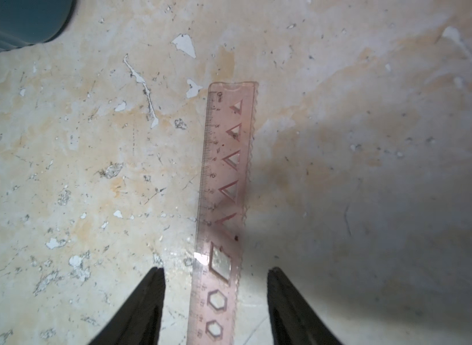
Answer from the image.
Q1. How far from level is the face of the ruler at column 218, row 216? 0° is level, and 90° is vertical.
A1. 0°

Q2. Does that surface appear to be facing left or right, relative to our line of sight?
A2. left

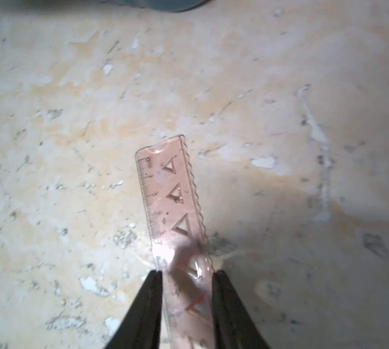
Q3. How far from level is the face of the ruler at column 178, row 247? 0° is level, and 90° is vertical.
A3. 1°

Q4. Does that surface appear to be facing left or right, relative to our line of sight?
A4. left

